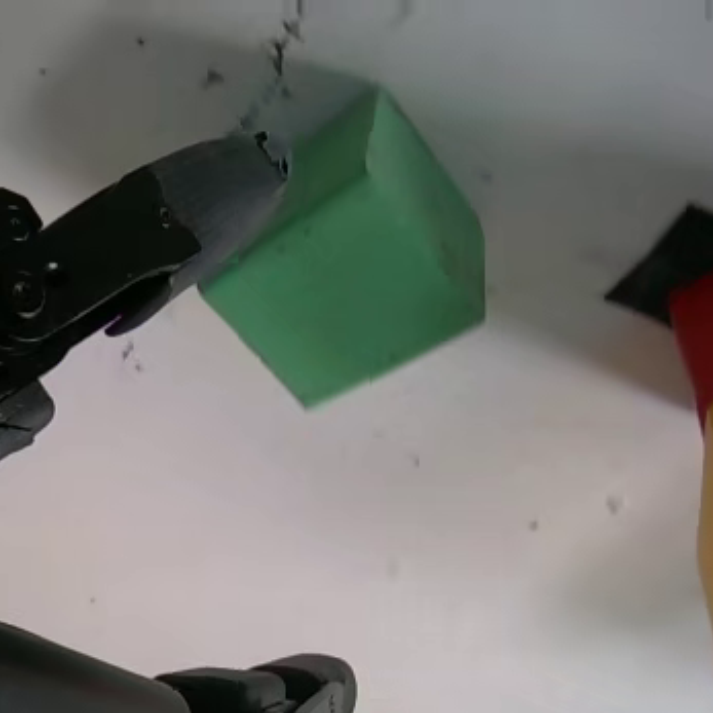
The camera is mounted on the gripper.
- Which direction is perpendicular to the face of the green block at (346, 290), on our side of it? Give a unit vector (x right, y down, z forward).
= x=-0.02, y=0.59, z=-0.81
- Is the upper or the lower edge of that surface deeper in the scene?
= lower
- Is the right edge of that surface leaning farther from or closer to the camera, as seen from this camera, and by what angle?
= closer by 2°
